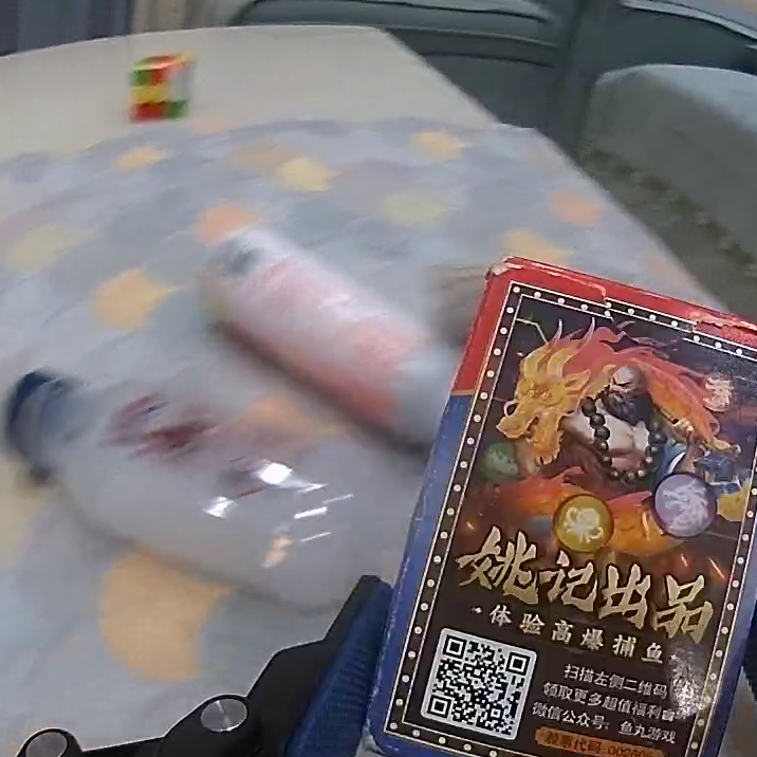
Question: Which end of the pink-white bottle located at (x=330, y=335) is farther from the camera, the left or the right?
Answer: Left.

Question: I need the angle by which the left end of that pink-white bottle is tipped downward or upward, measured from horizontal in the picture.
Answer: Up by 35 deg.

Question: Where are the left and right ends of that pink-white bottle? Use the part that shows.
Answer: (x=215, y=253) and (x=448, y=416)

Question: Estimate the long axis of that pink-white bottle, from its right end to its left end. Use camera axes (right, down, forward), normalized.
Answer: (-0.75, -0.52, 0.41)

